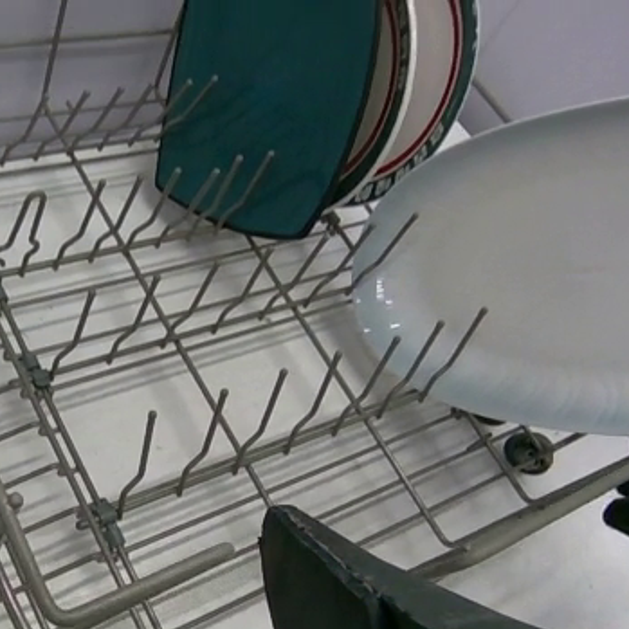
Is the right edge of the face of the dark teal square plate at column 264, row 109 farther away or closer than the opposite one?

Closer.

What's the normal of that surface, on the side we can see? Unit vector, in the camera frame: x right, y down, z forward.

[-0.61, 0.06, -0.79]

